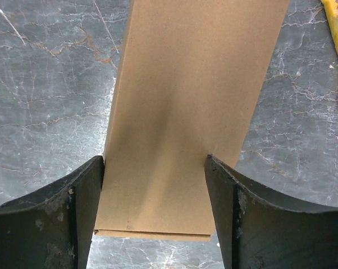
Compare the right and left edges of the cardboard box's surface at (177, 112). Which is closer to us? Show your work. Normal (right, down, forward): x=0.16, y=0.22, z=-0.96
Result: The left edge
